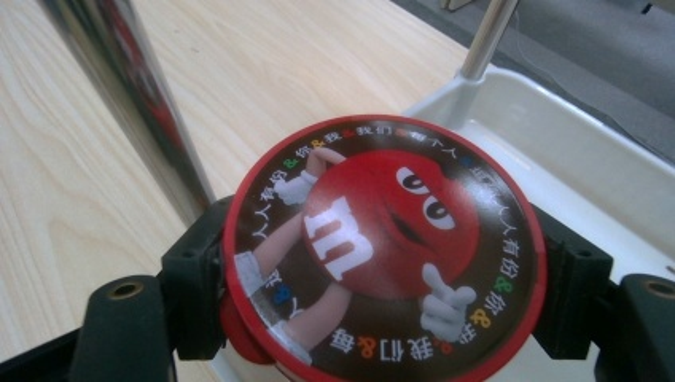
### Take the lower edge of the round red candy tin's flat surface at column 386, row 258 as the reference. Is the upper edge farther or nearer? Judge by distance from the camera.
Farther

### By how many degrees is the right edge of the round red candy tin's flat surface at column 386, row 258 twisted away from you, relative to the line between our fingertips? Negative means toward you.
2

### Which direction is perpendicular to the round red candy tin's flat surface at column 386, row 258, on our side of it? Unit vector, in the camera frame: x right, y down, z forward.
[0.05, -0.52, -0.85]

